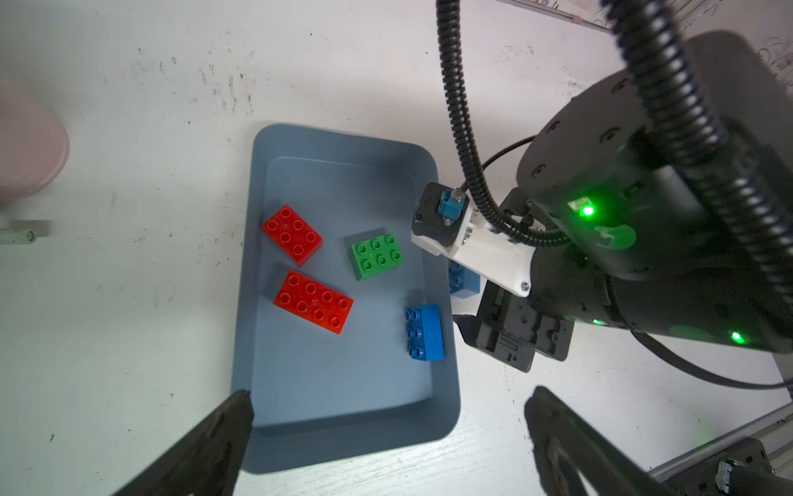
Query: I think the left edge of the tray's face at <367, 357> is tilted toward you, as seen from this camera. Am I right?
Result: yes
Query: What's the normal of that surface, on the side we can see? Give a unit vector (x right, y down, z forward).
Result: (0.32, -0.27, -0.91)
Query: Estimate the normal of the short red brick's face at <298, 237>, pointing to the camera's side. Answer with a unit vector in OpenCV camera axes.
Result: (0.32, -0.25, -0.91)
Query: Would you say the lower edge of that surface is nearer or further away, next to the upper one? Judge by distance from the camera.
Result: nearer
